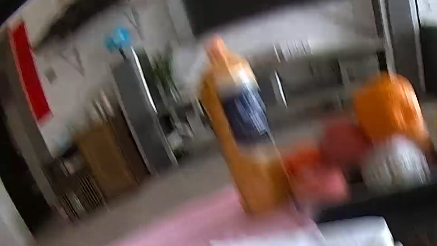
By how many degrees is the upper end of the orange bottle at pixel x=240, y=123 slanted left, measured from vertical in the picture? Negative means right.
17

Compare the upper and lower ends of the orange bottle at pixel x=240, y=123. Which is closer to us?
Upper

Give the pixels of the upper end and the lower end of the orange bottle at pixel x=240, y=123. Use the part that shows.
x=215, y=38 and x=269, y=210

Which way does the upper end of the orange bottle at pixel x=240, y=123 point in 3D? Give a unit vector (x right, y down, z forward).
[-0.35, -0.92, -0.18]

